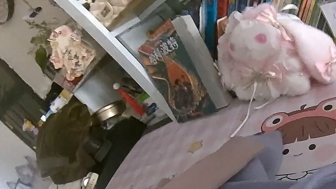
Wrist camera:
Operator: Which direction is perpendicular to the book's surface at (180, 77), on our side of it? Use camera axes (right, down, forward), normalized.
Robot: (-0.75, 0.42, -0.52)
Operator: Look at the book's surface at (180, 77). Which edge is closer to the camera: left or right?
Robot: right
